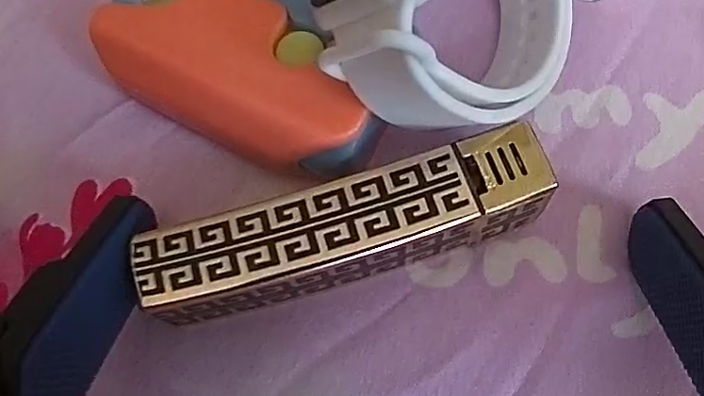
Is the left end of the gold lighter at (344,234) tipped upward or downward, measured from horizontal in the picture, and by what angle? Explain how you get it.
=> Ends: left (134,288); right (549,162)
Result: Down by 17 deg.
